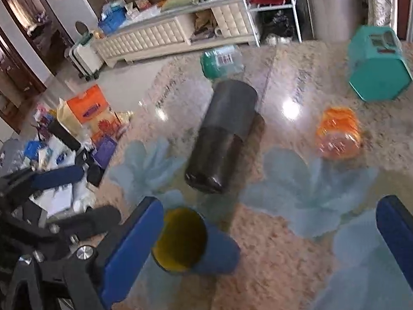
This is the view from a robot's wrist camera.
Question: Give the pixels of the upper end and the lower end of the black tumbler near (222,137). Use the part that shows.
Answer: (244,82) and (201,191)

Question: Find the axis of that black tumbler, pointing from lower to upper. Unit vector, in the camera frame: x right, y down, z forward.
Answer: x=0.36, y=-0.90, z=0.26

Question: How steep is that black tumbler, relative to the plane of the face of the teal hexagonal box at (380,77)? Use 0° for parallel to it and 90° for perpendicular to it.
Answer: 80°.

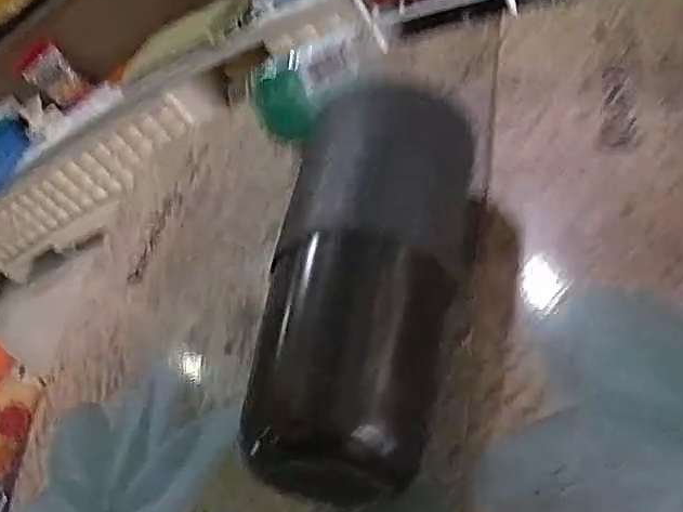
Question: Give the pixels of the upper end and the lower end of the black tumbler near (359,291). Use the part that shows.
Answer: (405,85) and (323,503)

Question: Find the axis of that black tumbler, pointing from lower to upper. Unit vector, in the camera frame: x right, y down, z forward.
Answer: x=0.17, y=-0.84, z=0.51

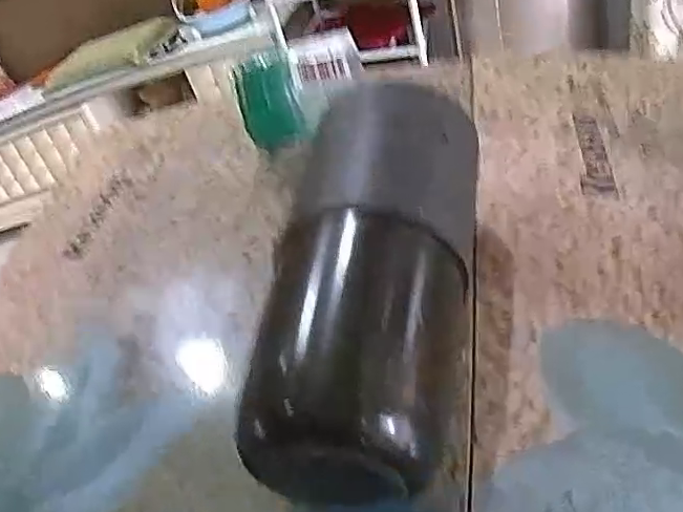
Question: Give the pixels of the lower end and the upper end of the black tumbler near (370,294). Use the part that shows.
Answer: (335,508) and (408,83)

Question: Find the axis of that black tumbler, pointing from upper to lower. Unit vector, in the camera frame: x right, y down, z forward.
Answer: x=-0.16, y=0.79, z=-0.60

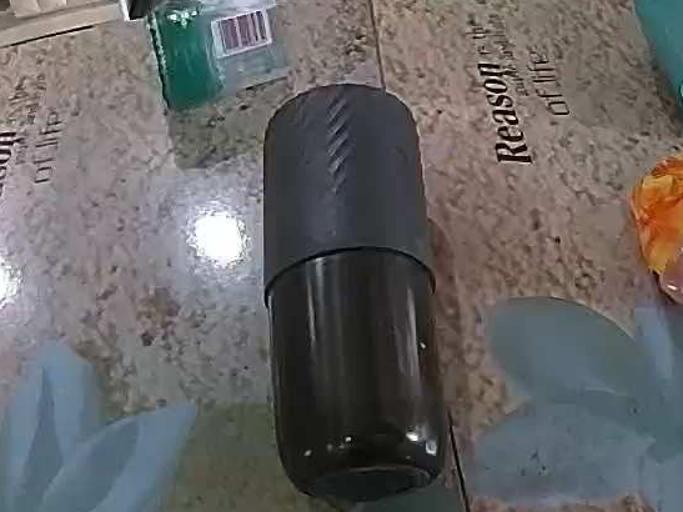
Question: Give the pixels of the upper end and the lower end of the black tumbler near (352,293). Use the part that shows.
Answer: (346,82) and (368,503)

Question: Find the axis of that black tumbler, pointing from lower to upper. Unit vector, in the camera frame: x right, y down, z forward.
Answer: x=-0.04, y=-0.89, z=0.46

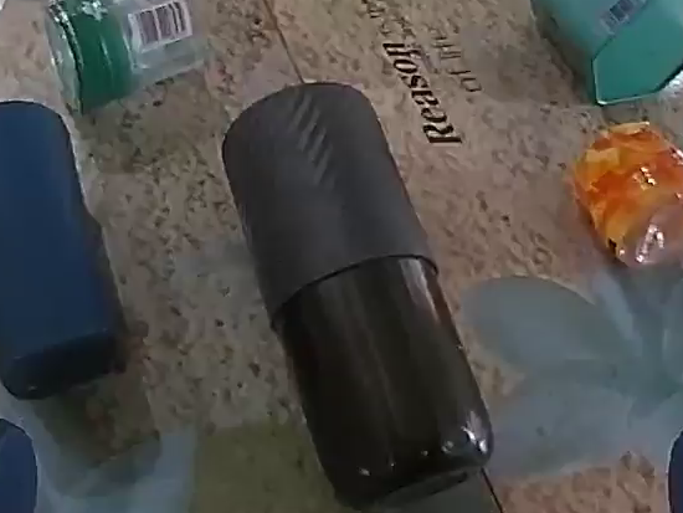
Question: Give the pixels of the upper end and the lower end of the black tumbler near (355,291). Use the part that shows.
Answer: (291,87) and (420,494)

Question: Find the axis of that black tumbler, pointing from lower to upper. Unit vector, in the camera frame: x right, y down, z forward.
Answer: x=-0.28, y=-0.88, z=0.37

